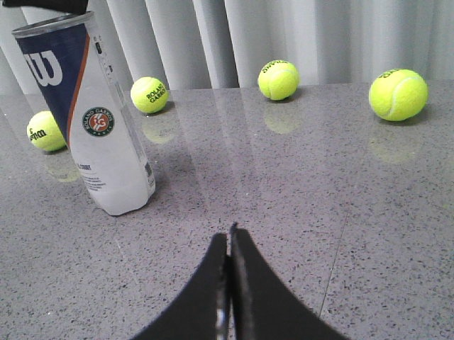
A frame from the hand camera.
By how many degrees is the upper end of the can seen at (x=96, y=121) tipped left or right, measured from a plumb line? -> Left by 1°.
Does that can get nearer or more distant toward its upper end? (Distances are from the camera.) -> Nearer.
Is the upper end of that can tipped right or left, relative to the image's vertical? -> Left.
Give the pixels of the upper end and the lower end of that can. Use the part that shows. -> (x=50, y=19) and (x=135, y=209)
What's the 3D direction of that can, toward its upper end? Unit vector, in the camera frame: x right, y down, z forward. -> (-0.18, -0.80, -0.57)
